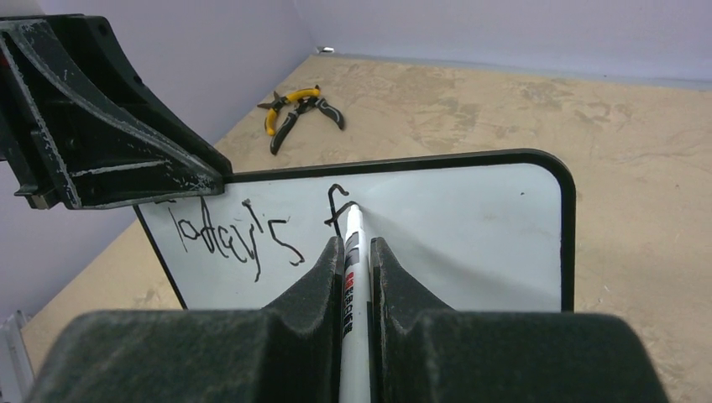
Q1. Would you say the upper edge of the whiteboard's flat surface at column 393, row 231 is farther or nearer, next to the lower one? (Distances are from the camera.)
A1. Nearer.

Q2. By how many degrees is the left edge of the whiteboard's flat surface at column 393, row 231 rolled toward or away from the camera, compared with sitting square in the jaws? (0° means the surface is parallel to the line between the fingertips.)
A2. Away by 23°.

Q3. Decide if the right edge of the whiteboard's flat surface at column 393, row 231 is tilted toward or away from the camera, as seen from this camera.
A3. Toward.

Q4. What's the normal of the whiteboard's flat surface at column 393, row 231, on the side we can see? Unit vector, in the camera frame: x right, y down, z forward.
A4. x=-0.40, y=0.41, z=-0.82

